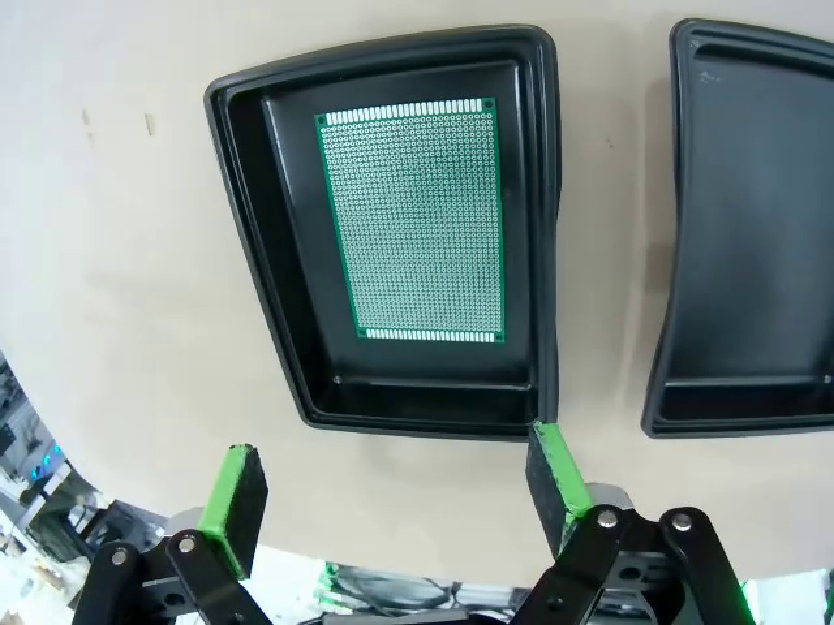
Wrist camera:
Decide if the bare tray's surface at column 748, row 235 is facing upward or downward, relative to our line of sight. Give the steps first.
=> Normal (right, down, forward): (-0.21, 0.51, -0.83)
Result: Down.
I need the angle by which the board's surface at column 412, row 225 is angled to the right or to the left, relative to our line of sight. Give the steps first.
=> Normal (right, down, forward): (-0.21, 0.51, -0.83)
Result: Left by 14°.
